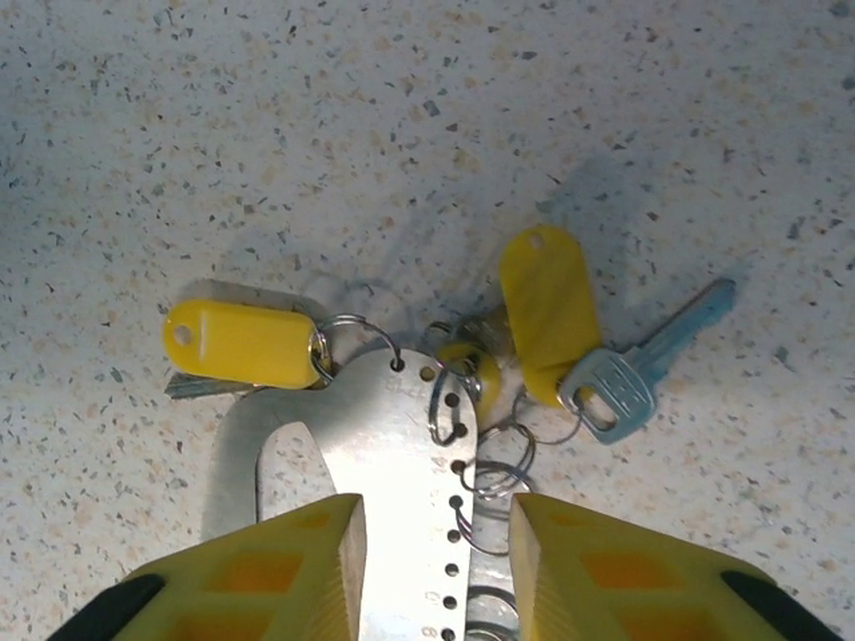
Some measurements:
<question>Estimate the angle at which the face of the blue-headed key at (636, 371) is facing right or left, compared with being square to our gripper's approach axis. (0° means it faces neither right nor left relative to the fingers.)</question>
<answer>Left by 6°.</answer>
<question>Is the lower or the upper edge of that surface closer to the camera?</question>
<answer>Upper.</answer>
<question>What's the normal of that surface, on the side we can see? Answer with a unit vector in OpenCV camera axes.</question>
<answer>[-0.11, 0.12, -0.99]</answer>
